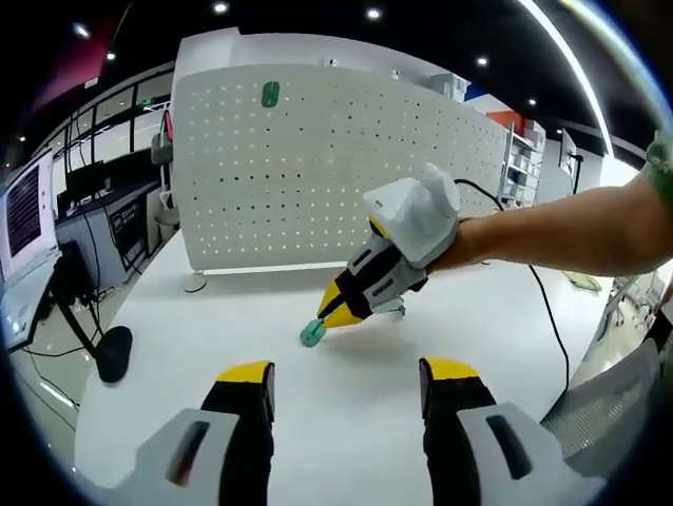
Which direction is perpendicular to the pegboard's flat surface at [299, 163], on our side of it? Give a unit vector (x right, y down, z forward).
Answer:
[0.24, 0.47, -0.85]
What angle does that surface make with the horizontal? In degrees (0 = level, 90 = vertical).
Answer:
90°
